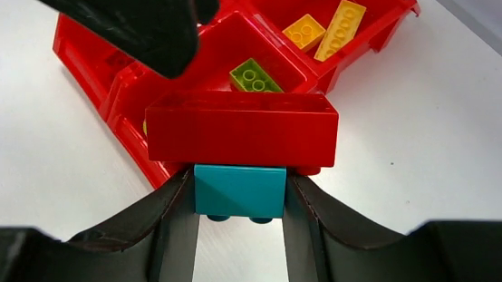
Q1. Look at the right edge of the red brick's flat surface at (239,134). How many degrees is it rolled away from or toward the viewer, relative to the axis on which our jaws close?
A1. 2 deg toward.

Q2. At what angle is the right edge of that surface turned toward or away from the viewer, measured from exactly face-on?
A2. 3 deg toward.

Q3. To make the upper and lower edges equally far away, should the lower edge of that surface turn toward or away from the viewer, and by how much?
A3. Turn it 18 deg toward the viewer.

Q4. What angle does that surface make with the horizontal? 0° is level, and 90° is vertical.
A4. 38 deg.

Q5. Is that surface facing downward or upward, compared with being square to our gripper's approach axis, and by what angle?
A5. 34 deg up.

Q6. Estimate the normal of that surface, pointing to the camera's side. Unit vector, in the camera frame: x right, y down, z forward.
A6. (-0.03, 0.32, -0.95)

